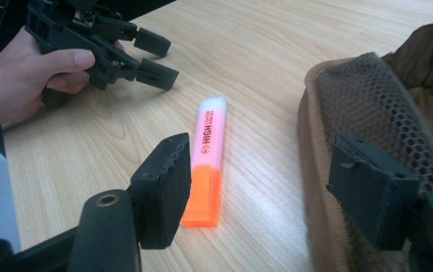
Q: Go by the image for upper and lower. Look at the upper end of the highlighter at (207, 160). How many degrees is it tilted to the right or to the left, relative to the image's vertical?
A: to the right by 4°
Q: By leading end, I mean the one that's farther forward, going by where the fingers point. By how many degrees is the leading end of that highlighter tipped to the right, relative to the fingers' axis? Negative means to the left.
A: -1
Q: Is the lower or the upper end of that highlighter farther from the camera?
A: the upper end
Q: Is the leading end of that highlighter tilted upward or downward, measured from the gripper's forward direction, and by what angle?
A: upward by 33°
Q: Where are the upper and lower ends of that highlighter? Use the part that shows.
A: (212, 95) and (201, 228)
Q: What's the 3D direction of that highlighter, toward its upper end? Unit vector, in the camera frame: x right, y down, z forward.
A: [0.04, -0.78, 0.63]
